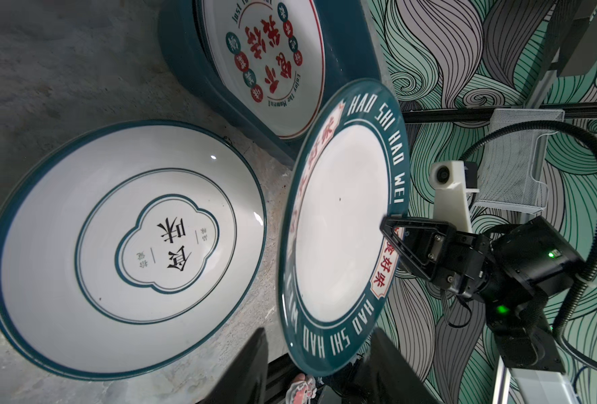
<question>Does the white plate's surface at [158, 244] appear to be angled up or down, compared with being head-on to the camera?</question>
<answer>Down.</answer>
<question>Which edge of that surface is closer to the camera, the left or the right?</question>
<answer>Left.</answer>
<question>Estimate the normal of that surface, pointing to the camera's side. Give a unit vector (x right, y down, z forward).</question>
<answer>[0.79, 0.14, -0.59]</answer>
